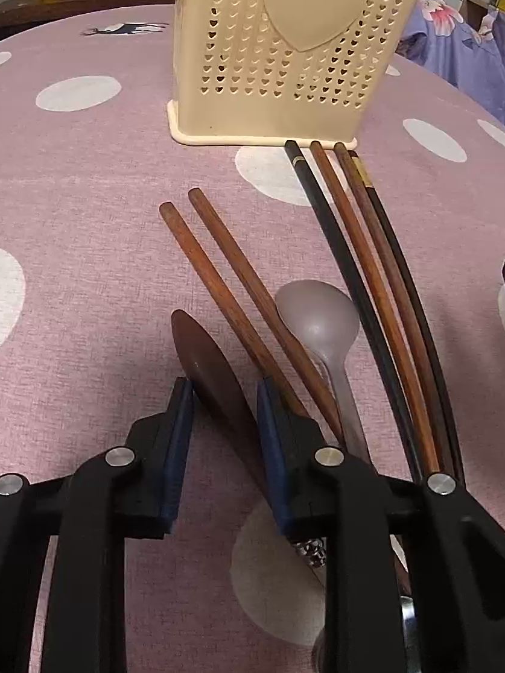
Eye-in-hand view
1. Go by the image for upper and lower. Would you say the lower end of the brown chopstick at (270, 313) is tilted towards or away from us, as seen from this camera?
Towards
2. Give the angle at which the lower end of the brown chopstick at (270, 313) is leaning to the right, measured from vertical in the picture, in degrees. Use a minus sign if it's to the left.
32
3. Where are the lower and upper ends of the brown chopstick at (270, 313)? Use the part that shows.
(346, 438) and (192, 189)
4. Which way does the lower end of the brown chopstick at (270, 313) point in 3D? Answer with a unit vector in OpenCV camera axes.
[0.47, 0.82, -0.32]
